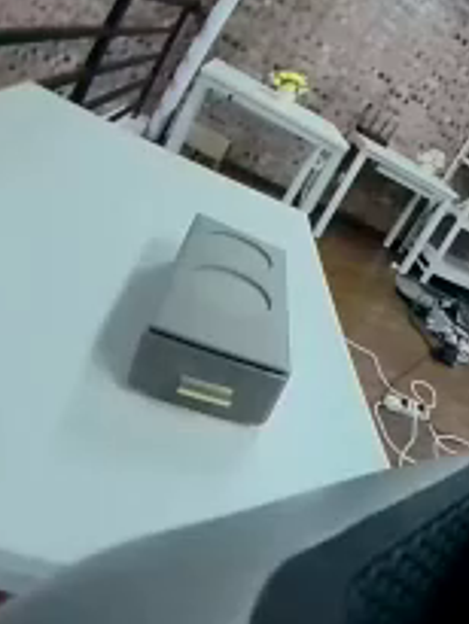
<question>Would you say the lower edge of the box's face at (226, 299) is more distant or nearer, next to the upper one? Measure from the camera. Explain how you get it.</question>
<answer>Normal (right, down, forward): x=0.38, y=-0.78, z=-0.50
Result: nearer</answer>
